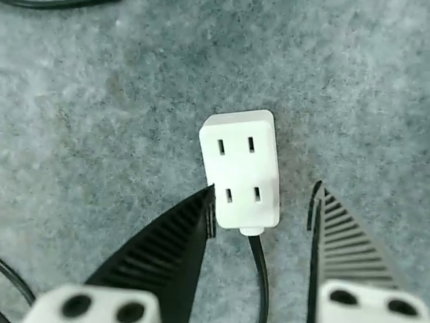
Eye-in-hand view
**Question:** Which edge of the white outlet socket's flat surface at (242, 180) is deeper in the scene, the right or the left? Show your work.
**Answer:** Normal (right, down, forward): (-0.21, 0.38, -0.90)
Result: The left edge.

